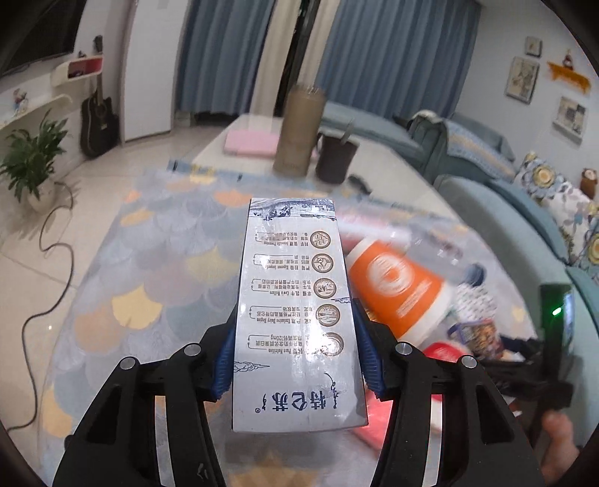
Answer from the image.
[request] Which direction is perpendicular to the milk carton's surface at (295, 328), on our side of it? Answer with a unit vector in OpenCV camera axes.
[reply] x=0.08, y=-0.62, z=-0.78
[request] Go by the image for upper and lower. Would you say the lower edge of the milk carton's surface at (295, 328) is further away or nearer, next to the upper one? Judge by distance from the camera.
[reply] nearer
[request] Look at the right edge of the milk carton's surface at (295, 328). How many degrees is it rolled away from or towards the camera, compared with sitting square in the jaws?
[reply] 4 degrees away
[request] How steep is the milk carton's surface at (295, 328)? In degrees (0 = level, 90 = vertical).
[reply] 14 degrees
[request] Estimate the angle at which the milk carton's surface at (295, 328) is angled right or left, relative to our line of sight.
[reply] 4 degrees right
